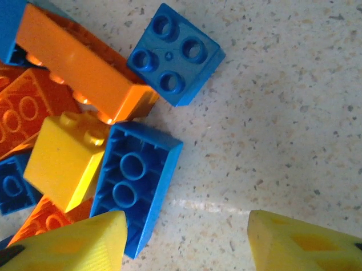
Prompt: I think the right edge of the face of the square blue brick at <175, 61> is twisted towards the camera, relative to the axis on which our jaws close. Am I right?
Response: yes

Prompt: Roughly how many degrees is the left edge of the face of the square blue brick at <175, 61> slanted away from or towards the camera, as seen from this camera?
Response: away by 17°

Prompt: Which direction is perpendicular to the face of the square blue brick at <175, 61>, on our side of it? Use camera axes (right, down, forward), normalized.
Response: [-0.27, 0.16, -0.95]

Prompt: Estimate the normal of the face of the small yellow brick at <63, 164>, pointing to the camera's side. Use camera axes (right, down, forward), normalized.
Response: [-0.30, 0.16, -0.94]

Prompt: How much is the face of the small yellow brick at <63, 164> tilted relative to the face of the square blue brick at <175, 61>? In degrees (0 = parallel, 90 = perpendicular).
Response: 2°

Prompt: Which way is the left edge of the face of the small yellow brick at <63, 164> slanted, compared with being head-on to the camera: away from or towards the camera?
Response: away

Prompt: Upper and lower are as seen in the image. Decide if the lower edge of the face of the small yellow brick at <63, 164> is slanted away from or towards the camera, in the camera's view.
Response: away

